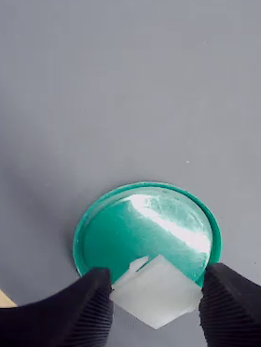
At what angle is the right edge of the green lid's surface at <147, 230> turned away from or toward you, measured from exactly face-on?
away from me by 7 degrees
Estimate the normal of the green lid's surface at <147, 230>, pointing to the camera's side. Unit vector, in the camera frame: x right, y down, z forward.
(0.05, 0.00, -1.00)
